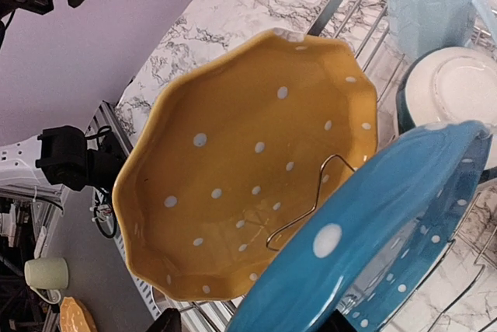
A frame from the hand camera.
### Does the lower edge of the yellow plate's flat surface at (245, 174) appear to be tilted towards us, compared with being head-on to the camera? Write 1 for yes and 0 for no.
0

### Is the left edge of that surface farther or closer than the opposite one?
Closer

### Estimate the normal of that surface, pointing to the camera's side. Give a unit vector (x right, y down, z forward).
[0.51, 0.45, -0.73]

